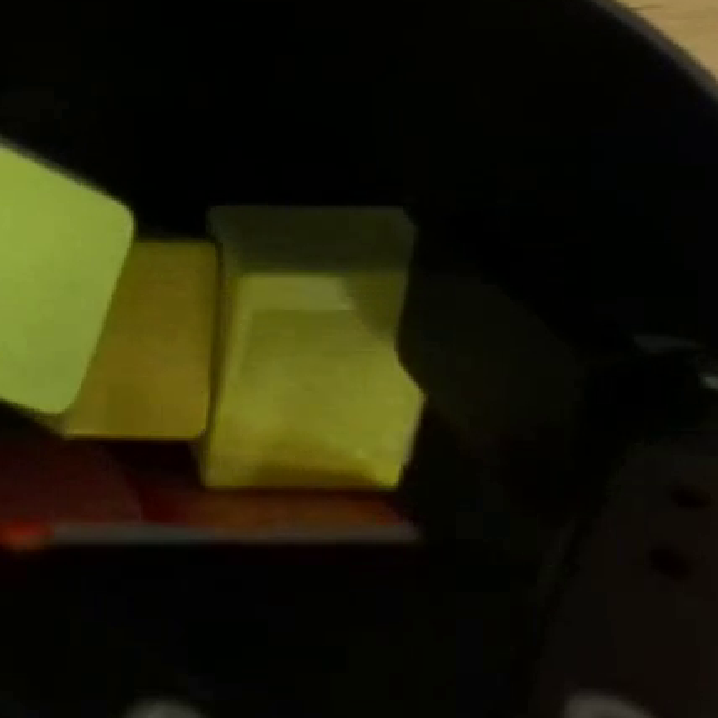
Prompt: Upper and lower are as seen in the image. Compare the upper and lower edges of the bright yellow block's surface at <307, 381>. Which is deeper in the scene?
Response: Lower

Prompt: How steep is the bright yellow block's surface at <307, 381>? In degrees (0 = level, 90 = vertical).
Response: 7°

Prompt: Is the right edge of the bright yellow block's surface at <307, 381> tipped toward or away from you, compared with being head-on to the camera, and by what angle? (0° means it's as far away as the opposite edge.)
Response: 23° away

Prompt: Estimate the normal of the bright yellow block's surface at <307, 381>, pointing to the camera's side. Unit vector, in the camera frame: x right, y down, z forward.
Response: x=0.38, y=0.46, z=-0.80

